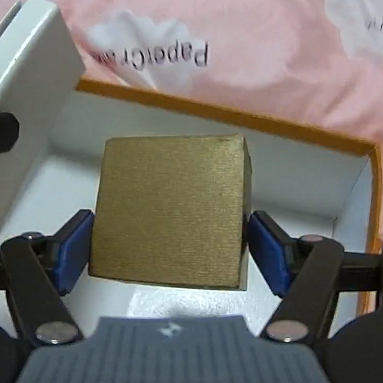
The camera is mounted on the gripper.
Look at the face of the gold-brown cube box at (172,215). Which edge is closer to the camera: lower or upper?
the lower edge
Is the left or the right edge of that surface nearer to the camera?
the right edge
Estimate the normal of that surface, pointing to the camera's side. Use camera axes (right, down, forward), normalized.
[-0.19, -0.29, -0.94]
